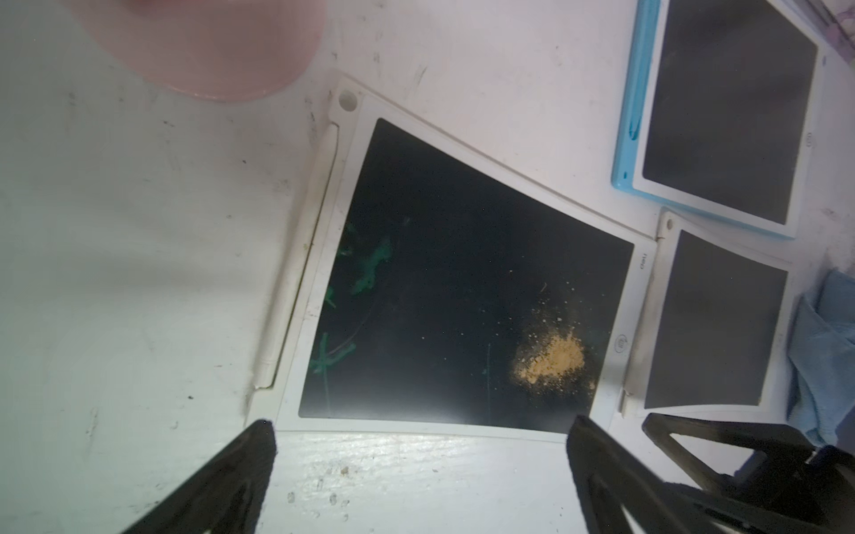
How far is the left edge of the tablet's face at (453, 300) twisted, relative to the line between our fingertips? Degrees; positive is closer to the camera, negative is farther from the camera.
21

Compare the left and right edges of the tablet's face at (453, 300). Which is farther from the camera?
the right edge

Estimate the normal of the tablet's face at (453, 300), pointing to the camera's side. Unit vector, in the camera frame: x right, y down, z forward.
[0.38, 0.12, -0.92]

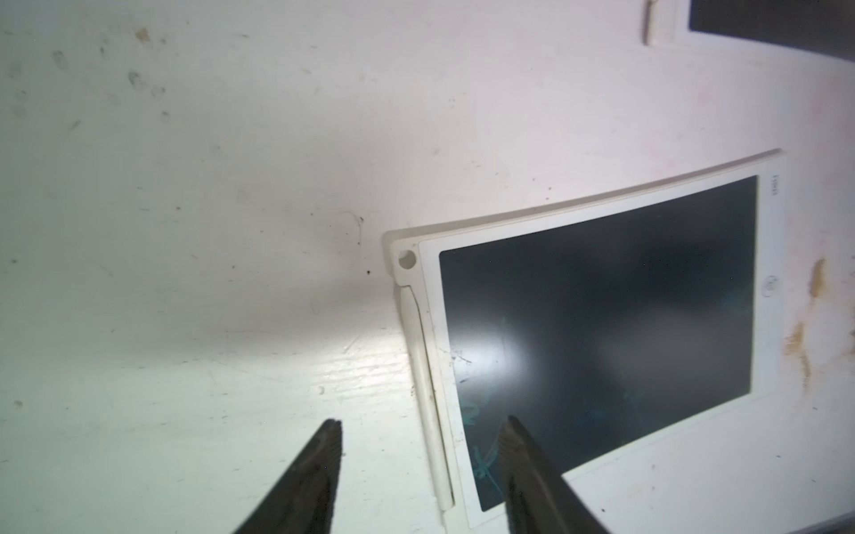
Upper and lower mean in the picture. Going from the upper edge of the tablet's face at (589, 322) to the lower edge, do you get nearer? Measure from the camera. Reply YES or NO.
NO

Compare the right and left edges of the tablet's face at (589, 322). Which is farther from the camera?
the right edge

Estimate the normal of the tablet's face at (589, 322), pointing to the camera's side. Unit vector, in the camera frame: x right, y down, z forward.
[0.24, 0.17, -0.96]

